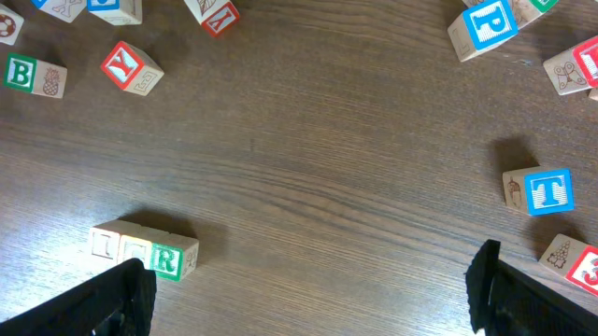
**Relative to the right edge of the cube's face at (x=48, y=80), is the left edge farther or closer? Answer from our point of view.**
Closer

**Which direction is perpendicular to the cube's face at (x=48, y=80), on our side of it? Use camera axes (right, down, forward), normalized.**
(0.93, 0.30, -0.21)

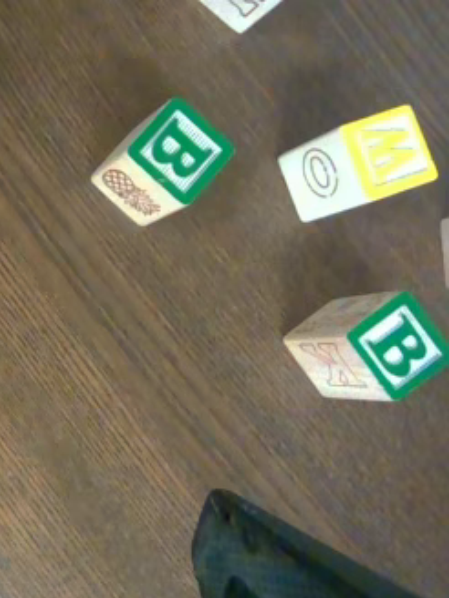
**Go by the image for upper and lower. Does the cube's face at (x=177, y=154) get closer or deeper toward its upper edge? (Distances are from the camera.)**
Deeper

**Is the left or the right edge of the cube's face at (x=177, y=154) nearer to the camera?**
Left

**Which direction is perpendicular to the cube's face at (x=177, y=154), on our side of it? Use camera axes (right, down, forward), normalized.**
(0.56, -0.11, -0.82)

